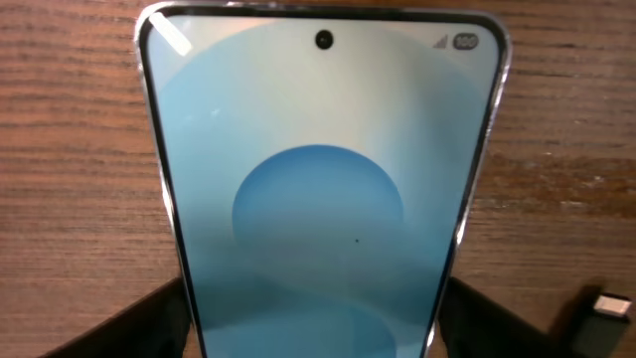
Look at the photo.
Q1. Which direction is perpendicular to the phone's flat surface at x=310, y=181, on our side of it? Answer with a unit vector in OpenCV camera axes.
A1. x=0.02, y=0.41, z=-0.91

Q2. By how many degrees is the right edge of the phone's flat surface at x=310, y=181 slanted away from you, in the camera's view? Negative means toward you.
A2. 0

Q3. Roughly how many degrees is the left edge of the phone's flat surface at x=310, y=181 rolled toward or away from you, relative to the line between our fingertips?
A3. toward by 1 degree

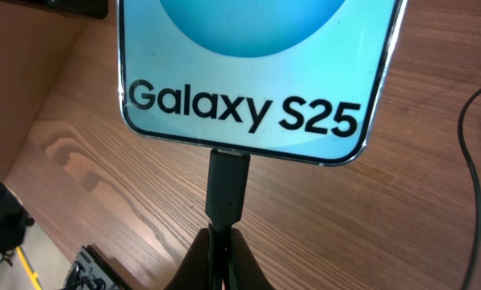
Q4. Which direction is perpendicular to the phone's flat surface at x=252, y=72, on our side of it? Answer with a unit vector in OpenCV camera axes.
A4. x=-0.10, y=0.26, z=-0.96

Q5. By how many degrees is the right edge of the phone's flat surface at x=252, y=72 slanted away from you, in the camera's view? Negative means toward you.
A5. -3

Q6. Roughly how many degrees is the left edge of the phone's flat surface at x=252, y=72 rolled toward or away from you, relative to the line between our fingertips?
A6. away by 9 degrees

